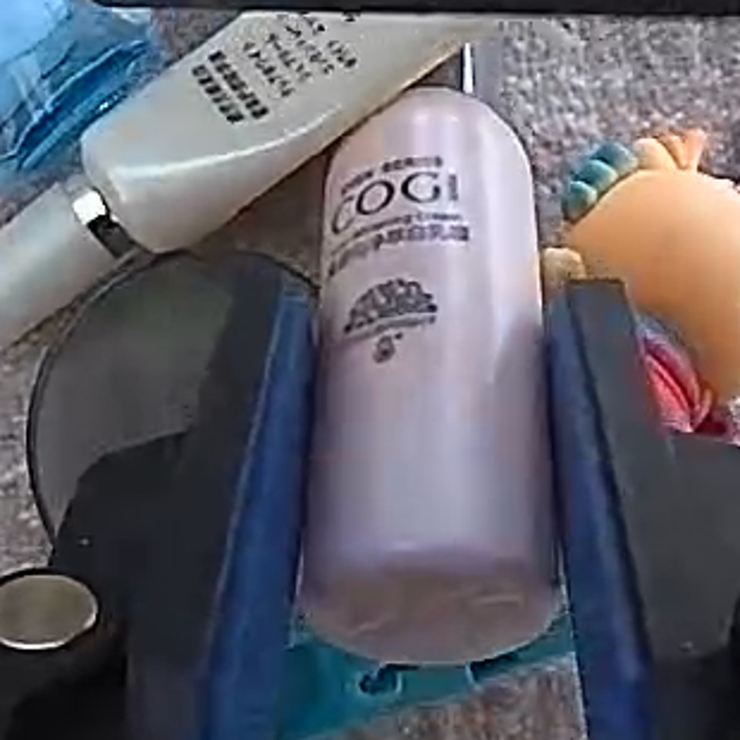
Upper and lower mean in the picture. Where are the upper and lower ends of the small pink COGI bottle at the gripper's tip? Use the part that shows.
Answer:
[432, 89] and [437, 664]
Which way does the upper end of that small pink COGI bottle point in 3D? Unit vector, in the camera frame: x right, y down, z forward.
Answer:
(0.02, -0.85, 0.53)
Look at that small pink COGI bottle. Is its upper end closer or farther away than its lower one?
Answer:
Farther away.
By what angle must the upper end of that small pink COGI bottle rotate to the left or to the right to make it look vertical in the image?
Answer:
0 degrees.
